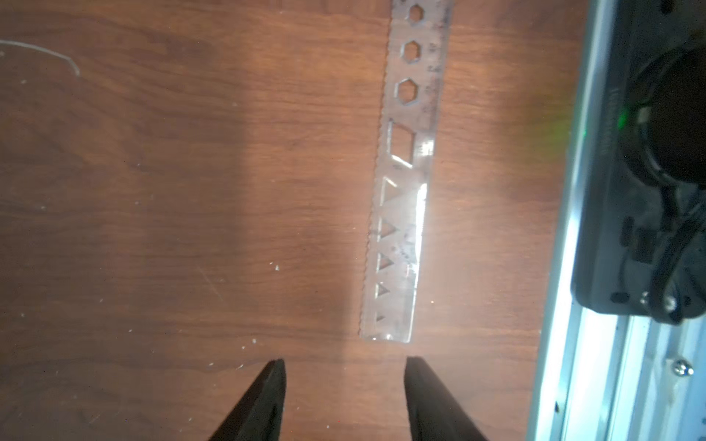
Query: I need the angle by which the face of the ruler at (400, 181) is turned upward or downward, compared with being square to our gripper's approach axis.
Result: Upward by 20°.
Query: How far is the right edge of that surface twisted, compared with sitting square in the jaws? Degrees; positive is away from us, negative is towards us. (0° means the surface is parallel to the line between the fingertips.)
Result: 0
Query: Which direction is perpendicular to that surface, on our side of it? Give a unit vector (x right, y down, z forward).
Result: (0.02, 0.11, -0.99)
